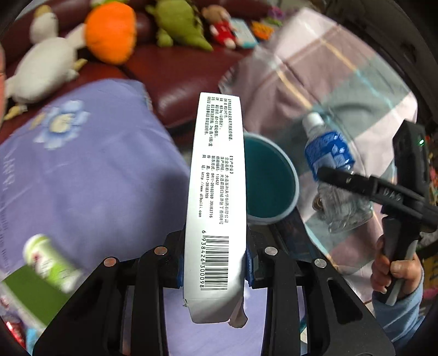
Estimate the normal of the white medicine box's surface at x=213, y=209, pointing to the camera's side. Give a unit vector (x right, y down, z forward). [0.18, -0.35, -0.92]
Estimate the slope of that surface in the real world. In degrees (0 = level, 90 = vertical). 9°
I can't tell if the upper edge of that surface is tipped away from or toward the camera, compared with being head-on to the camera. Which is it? away
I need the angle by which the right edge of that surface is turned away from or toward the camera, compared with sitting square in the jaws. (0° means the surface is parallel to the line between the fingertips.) 8° away
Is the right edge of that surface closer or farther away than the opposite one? farther away
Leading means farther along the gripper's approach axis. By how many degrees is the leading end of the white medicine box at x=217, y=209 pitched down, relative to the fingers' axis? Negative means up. -54
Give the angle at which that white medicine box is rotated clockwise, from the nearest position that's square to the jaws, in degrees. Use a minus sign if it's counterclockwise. 4
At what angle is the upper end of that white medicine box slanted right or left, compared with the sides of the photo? 3° right
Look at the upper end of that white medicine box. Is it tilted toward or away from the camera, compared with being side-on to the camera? away
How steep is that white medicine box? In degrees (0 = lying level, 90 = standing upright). 7°
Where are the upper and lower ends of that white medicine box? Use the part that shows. x=222, y=93 and x=210, y=324
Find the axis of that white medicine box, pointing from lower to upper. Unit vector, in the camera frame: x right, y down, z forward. [0.04, -0.93, 0.36]
